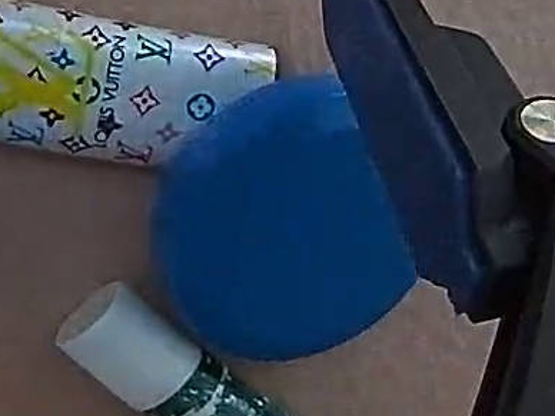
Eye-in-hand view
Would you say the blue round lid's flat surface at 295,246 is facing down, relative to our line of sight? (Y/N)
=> Y
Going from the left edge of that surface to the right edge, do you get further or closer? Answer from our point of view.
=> further
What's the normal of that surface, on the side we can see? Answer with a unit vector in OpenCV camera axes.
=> [0.42, 0.41, -0.81]
